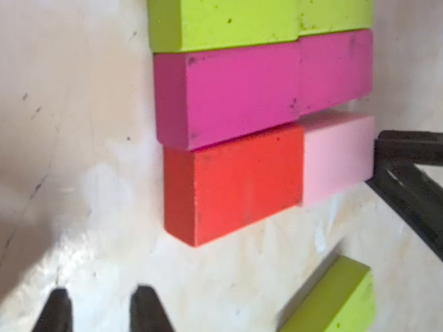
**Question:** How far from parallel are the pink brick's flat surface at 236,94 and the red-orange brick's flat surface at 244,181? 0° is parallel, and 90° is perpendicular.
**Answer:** 0 deg

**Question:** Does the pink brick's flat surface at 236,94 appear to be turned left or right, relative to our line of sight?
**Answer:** Right

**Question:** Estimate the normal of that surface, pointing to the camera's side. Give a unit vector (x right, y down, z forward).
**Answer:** (0.76, 0.21, -0.62)

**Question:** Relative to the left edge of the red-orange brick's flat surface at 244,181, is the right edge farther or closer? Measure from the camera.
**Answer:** Farther

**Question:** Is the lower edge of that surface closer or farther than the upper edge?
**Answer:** Farther

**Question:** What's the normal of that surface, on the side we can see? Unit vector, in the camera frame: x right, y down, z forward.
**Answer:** (0.76, 0.21, -0.62)

